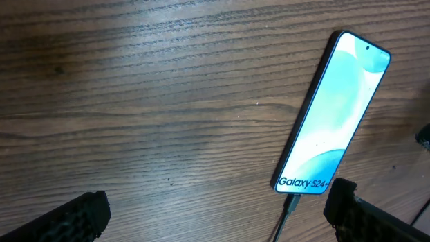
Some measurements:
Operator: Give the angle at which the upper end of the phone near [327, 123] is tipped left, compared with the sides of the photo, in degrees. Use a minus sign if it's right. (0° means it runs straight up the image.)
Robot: -26
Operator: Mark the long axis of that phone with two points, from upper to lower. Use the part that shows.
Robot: [370, 35] and [289, 198]
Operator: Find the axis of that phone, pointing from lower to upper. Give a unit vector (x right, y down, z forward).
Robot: (0.33, -0.92, -0.23)
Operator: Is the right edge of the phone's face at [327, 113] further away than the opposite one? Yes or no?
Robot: yes
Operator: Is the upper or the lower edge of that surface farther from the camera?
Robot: the lower edge
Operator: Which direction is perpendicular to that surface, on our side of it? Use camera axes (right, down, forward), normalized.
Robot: (0.34, 0.34, -0.88)
